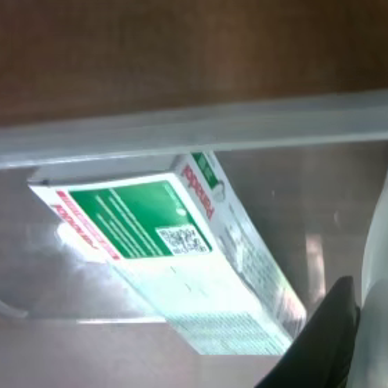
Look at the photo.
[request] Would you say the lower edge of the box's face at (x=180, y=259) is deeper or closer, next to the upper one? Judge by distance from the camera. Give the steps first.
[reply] Normal (right, down, forward): x=-0.29, y=0.70, z=-0.65
Result: Deeper.
